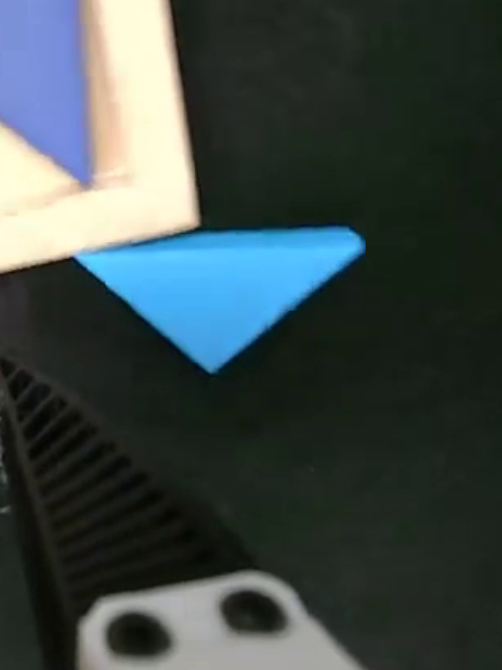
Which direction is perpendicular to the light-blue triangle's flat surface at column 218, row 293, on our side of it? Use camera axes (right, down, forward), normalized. [0.15, 0.54, -0.83]
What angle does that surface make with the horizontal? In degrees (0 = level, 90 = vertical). 7°.
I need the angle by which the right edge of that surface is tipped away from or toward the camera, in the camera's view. 8° away.
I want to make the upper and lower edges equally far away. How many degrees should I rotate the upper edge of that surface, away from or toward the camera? Turn it 30° away from the camera.
